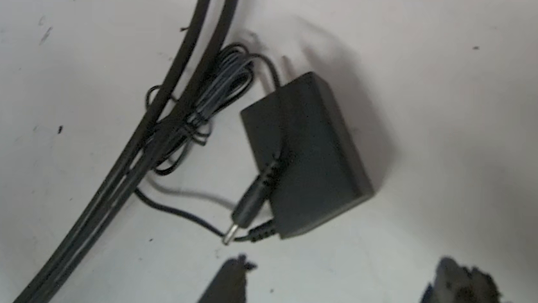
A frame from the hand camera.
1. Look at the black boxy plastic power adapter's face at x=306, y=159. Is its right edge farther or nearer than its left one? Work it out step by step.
Normal (right, down, forward): x=-0.42, y=-0.08, z=-0.91
Result: nearer
